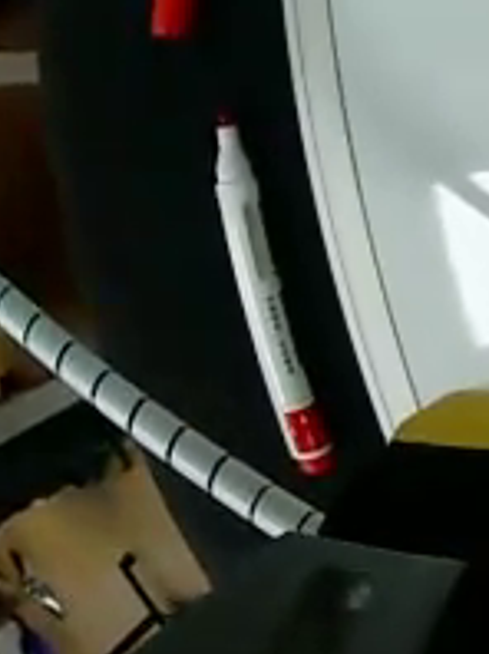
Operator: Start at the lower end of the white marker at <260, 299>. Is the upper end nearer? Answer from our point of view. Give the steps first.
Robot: Ends: upper <222, 117>; lower <321, 474>
Axis, lower to upper (right, down, forward): (-0.26, -0.93, -0.25)
Result: yes
